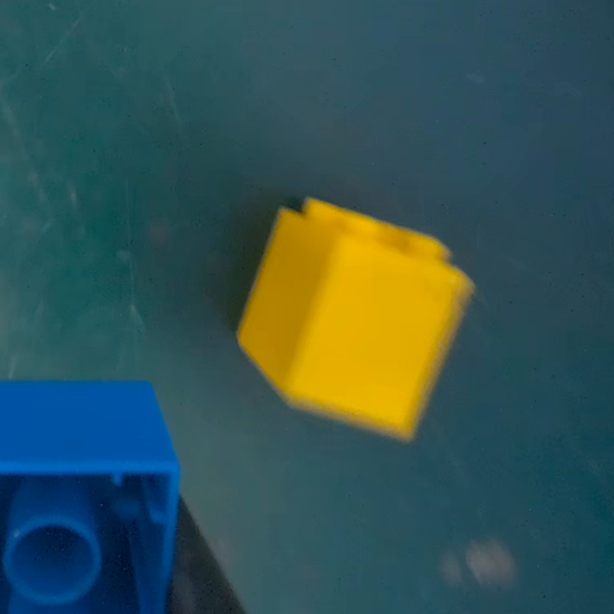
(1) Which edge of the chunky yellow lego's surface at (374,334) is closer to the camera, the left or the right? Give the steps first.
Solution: Normal (right, down, forward): [0.41, 0.29, -0.86]
Result: Left
